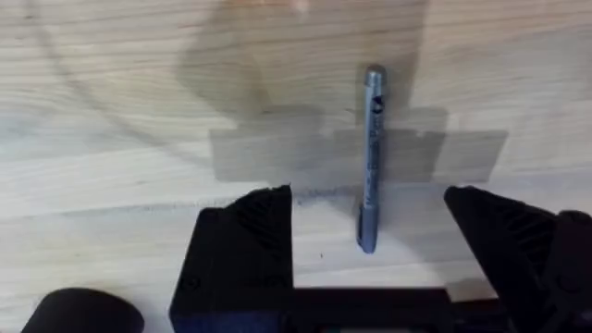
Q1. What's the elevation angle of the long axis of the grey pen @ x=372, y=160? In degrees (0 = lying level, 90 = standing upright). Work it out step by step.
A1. Ends: lower x=366, y=252; upper x=377, y=65
Axis, upper to lower (right, down, forward): (0.09, 0.81, 0.58)
Up: (0.01, 0.58, -0.82)
Result: 0 degrees

